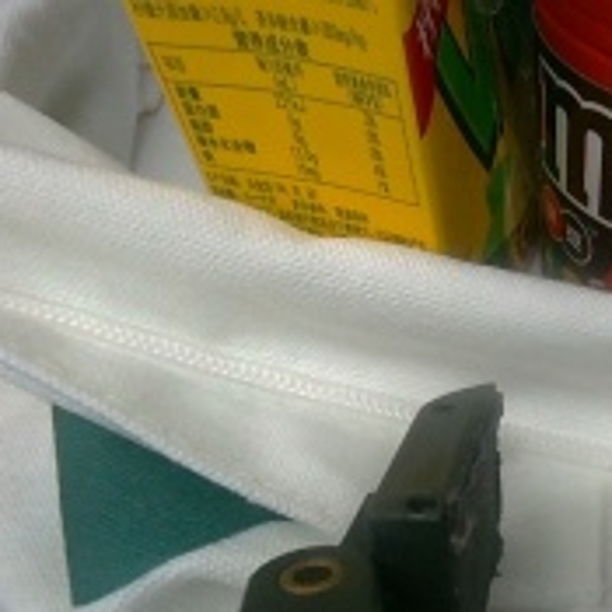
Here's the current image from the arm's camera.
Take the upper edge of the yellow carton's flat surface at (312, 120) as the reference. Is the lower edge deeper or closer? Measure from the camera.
deeper
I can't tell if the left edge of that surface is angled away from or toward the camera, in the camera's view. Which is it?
away from the camera
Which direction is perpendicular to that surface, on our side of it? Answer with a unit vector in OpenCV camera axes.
(-0.46, 0.65, -0.60)
